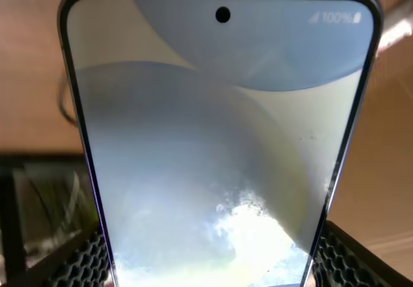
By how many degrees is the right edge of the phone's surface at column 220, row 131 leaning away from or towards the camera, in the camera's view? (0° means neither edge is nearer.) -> Away from the camera by 3°.
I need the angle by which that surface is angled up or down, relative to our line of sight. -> Down by 24°.
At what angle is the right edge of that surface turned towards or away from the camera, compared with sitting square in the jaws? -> Towards the camera by 1°.
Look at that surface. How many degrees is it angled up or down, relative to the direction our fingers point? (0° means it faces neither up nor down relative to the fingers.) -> 0°.
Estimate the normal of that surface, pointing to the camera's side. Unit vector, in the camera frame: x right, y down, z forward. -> [-0.01, 0.44, -0.90]
